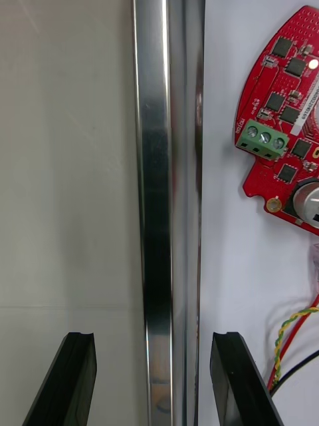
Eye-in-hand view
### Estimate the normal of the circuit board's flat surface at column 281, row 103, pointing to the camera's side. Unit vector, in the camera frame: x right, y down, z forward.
x=-0.17, y=0.20, z=-0.97

